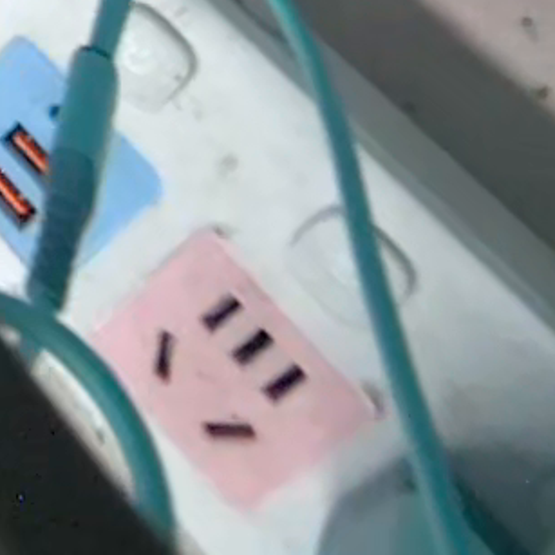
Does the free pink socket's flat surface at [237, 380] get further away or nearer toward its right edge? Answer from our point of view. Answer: nearer
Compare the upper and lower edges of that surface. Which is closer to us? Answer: the upper edge
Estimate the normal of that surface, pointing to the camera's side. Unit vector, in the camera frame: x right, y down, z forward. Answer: (-0.19, 0.37, -0.91)
